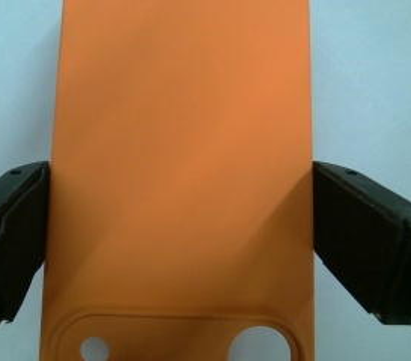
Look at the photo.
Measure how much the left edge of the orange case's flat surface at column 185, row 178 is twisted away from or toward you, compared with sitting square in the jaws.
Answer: 2 degrees toward me.
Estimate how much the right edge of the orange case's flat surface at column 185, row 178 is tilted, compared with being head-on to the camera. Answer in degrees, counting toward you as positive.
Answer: -6
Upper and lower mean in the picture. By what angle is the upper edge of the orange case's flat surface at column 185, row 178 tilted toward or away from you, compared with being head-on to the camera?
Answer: 7 degrees away from me.
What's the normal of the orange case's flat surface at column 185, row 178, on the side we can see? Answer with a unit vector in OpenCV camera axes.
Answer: [0.17, -0.11, -0.98]
